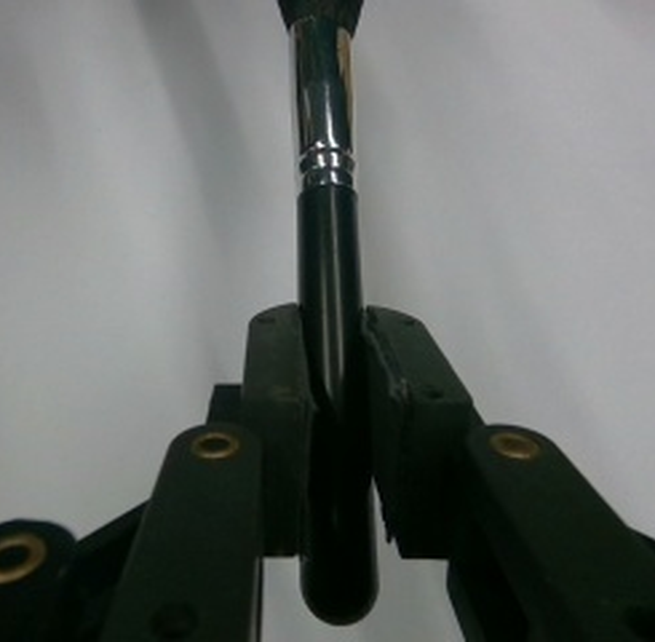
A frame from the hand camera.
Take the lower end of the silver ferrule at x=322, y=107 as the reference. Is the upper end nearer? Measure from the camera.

No.

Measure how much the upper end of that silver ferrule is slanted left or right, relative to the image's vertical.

1° left.

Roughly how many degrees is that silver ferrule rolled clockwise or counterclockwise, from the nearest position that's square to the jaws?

0°.

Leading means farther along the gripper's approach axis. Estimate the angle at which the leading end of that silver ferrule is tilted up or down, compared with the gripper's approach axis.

56° up.

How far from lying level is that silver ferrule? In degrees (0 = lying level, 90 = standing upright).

6°.

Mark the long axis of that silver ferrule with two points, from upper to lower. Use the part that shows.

x=320, y=18 and x=324, y=189

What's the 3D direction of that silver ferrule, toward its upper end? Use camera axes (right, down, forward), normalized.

[-0.02, -0.96, 0.28]

